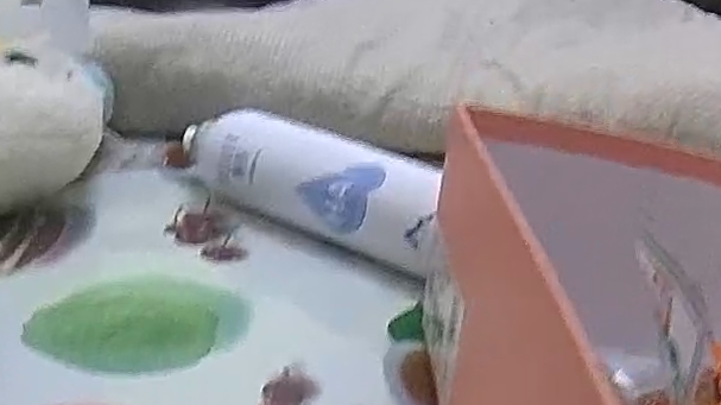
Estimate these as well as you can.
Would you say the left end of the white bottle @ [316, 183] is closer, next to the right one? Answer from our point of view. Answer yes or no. No
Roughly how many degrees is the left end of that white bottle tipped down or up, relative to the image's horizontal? Up by 22°
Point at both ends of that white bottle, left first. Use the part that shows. [185, 135] and [444, 237]
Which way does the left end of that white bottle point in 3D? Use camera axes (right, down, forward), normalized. [-0.79, -0.33, 0.51]
